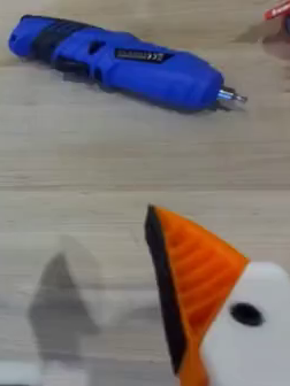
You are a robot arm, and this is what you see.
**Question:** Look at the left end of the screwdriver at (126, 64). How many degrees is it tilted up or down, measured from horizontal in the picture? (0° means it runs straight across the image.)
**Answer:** 18° up

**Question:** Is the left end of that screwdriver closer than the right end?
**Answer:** nope

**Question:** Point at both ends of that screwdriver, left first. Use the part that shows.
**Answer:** (12, 28) and (246, 102)

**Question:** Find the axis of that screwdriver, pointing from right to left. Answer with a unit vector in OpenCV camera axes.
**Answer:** (-0.92, -0.39, 0.08)

